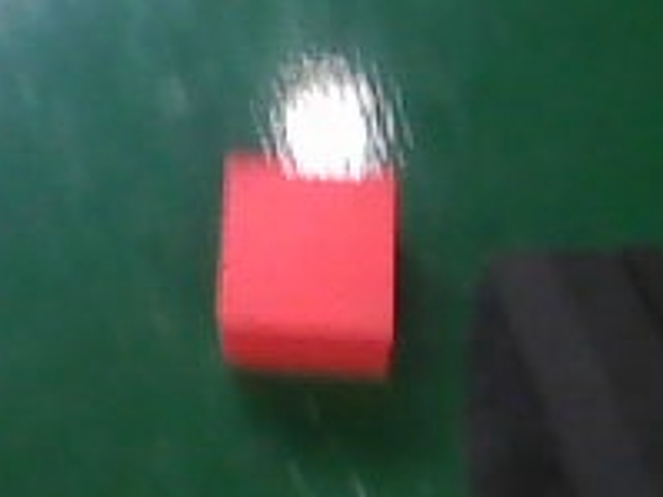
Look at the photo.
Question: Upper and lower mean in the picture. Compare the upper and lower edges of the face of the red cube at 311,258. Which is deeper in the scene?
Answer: The upper edge

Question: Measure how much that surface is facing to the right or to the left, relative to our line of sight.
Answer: 1 degree to the left

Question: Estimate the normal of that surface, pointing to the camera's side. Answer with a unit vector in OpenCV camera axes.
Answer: x=0.00, y=-0.35, z=-0.94

